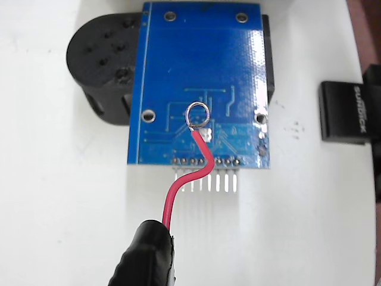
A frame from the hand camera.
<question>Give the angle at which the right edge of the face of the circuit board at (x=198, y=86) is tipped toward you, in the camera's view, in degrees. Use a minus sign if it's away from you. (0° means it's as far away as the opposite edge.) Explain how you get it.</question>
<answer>Normal (right, down, forward): [-0.03, -0.33, -0.94]
Result: 1</answer>
